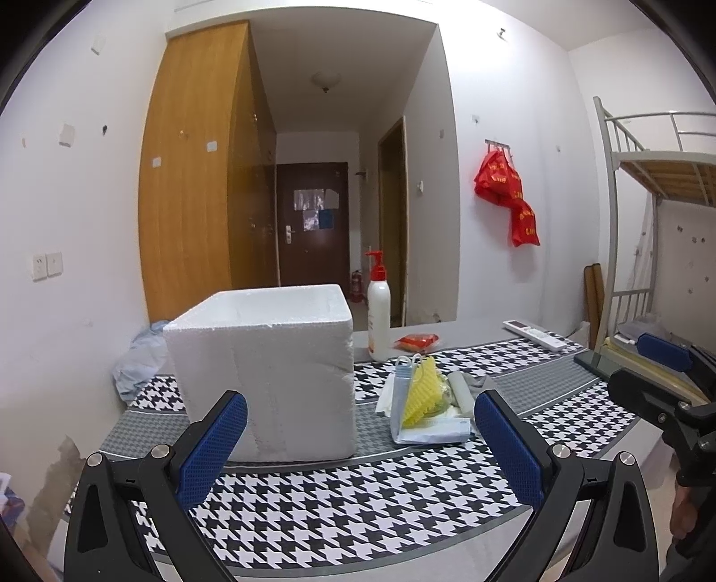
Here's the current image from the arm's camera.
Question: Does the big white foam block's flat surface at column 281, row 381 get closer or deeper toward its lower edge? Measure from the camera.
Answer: deeper

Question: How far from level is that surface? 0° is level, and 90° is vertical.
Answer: 89°

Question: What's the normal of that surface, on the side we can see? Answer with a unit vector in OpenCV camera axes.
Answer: (0.19, 0.19, -0.96)

